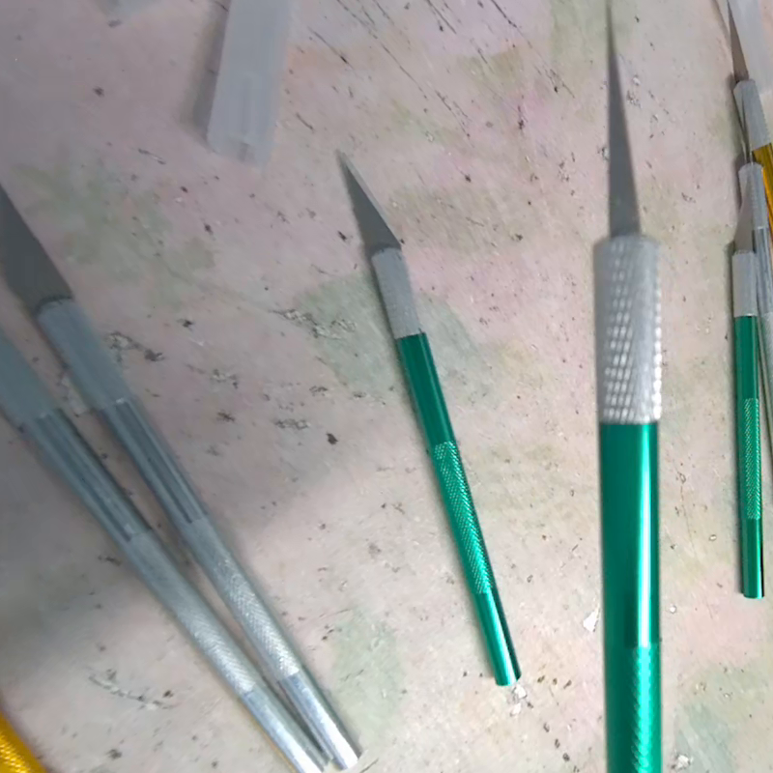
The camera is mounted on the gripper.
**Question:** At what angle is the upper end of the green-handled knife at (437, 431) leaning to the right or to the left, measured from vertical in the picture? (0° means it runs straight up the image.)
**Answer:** 16 deg left

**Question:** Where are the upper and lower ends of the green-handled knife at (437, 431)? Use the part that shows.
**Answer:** (354, 151) and (511, 685)

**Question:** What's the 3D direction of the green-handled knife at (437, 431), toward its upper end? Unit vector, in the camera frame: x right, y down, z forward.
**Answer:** x=-0.28, y=-0.96, z=0.00

